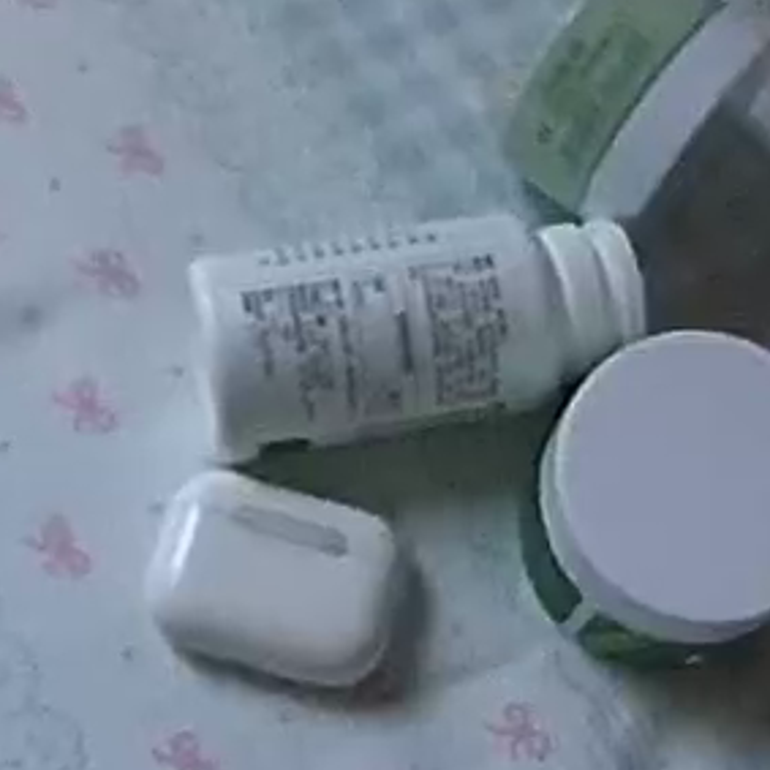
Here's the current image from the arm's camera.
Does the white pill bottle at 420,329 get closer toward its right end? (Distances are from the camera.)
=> No.
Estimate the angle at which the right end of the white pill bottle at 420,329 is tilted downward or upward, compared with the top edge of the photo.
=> Up by 9 degrees.
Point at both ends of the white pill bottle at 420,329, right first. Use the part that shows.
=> 645,292 and 195,366
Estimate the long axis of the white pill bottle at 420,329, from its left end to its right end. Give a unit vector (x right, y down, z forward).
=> x=0.96, y=-0.16, z=0.21
